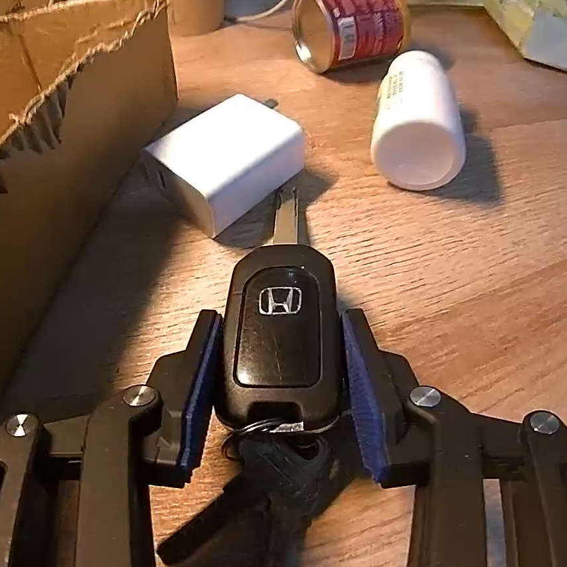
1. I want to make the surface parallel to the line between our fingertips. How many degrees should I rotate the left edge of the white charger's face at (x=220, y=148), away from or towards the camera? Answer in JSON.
{"turn": "none", "degrees": 0}
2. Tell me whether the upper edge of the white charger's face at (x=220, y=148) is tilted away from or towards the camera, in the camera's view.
away
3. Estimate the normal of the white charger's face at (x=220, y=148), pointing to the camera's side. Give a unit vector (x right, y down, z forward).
[0.01, -0.51, -0.86]
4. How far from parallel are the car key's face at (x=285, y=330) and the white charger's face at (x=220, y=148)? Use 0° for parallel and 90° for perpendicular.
6°
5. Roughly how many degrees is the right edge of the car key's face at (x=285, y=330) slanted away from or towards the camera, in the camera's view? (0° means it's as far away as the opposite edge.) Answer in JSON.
{"direction": "towards", "degrees": 4}
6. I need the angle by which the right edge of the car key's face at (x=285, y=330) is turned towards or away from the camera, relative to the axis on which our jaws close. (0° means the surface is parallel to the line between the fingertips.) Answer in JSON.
{"direction": "towards", "degrees": 4}
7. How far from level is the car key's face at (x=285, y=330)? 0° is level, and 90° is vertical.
6°
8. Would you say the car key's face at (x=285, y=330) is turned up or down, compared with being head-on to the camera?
up
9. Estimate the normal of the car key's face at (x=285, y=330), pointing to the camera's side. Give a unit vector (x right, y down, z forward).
[-0.07, -0.58, -0.81]
